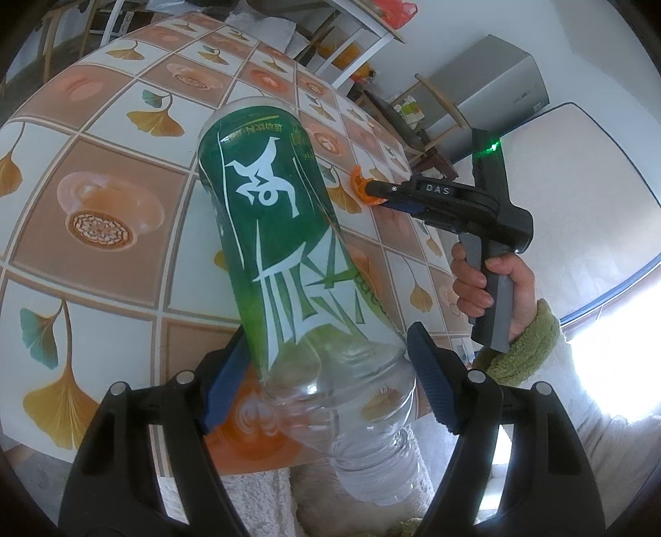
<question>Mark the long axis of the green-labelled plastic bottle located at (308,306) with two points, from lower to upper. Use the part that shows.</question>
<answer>(393,503) and (241,99)</answer>
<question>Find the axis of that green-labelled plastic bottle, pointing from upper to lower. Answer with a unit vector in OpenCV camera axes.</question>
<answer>x=0.35, y=0.93, z=-0.08</answer>
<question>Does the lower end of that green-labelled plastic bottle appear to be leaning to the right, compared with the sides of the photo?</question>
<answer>yes</answer>
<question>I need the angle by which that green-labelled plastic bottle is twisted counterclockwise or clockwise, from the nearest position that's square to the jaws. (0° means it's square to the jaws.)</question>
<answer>22° counterclockwise</answer>
